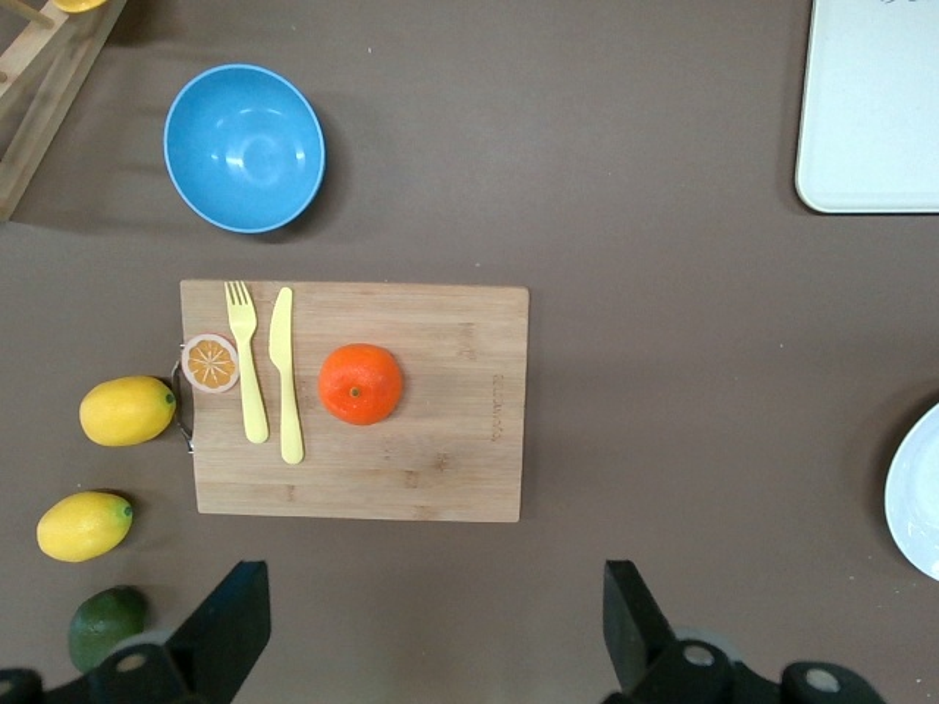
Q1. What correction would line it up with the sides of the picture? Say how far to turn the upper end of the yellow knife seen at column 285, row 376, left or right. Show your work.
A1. Ends: upper column 277, row 288; lower column 294, row 464
Result: turn it 6 degrees right

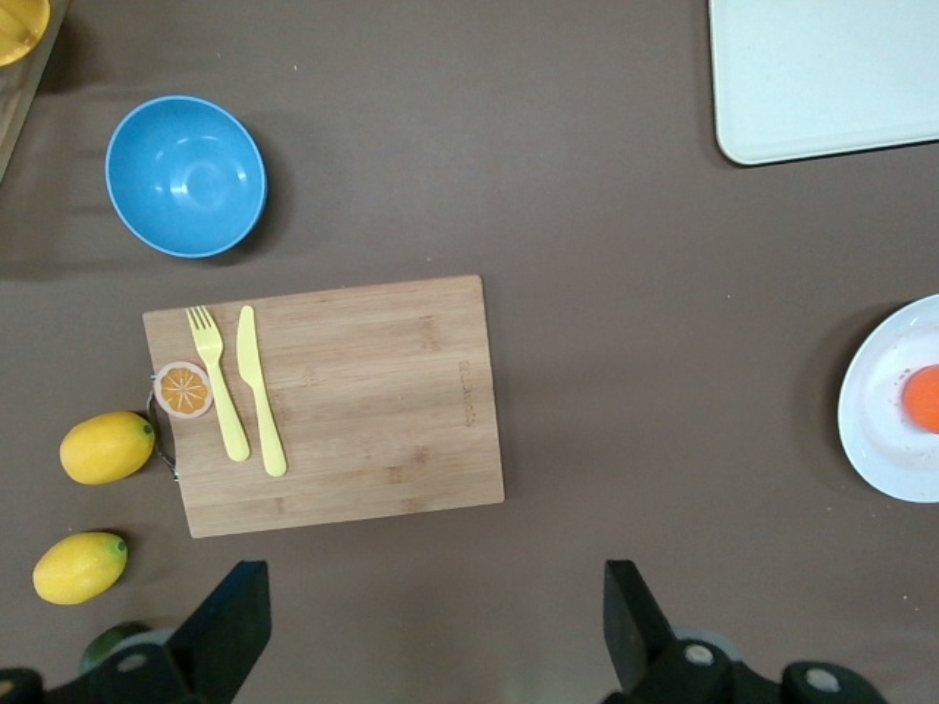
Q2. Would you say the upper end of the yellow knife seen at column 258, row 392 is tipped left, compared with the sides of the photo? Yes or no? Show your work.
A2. Ends: upper column 238, row 306; lower column 278, row 476
Result: yes

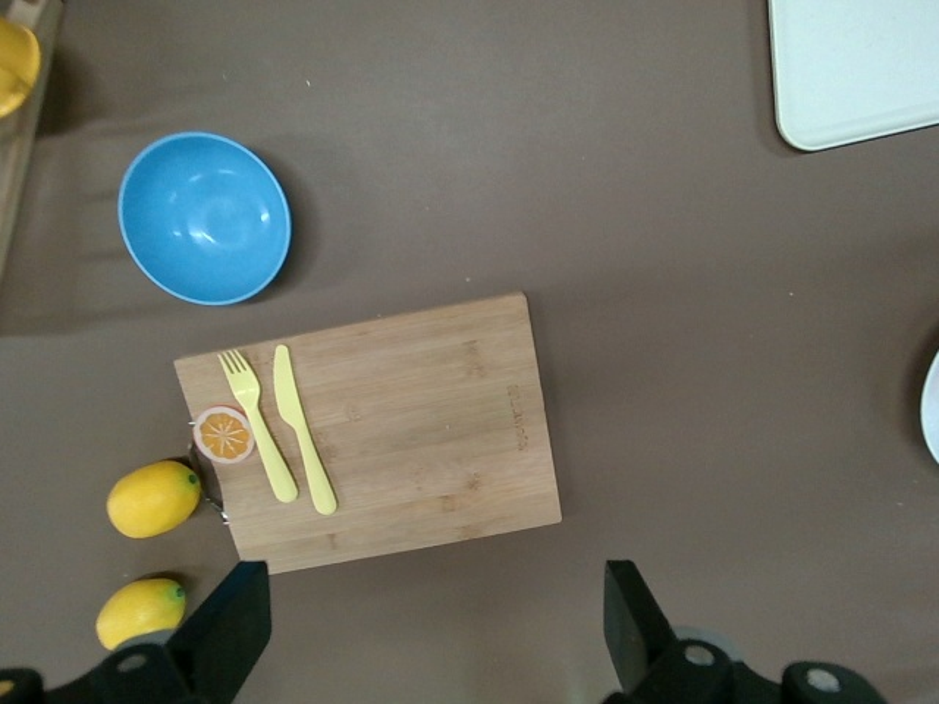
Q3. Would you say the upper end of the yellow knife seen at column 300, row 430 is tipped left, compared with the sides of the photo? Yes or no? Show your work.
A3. Ends: upper column 271, row 347; lower column 329, row 514
Result: yes

